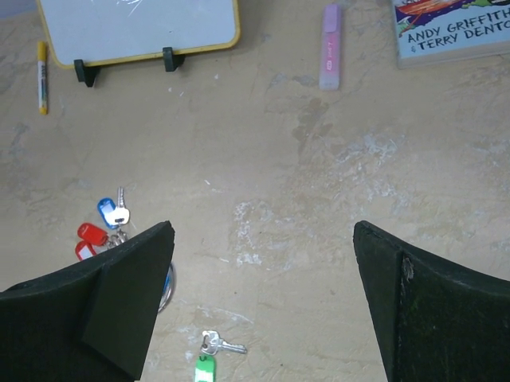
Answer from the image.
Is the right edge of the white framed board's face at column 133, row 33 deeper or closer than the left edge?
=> closer
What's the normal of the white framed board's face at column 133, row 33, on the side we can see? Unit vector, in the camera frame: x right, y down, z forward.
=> (-0.24, 0.34, -0.91)
